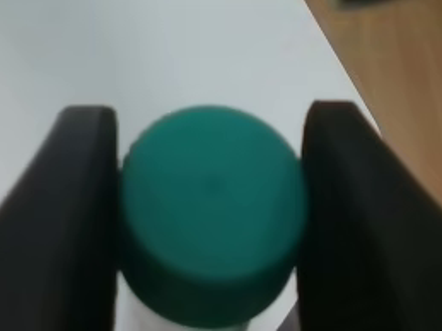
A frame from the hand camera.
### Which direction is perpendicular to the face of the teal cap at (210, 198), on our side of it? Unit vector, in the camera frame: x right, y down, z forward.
[0.13, -0.48, -0.87]

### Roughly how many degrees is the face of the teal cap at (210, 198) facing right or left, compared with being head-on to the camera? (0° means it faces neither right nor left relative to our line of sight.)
Right by 8 degrees.

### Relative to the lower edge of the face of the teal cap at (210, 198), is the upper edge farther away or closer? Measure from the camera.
Farther away.

